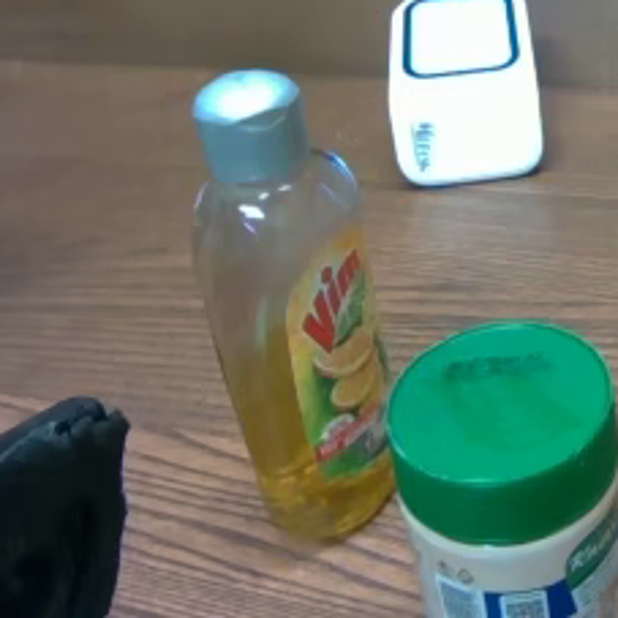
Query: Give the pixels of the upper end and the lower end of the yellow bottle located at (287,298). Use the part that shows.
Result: (241,71) and (336,537)
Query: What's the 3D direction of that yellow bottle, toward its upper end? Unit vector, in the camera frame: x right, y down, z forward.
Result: x=-0.19, y=-0.88, z=-0.43
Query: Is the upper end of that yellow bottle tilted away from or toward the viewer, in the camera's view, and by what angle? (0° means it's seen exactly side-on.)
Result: 26 degrees toward
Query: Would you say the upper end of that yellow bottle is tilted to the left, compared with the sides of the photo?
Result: Yes
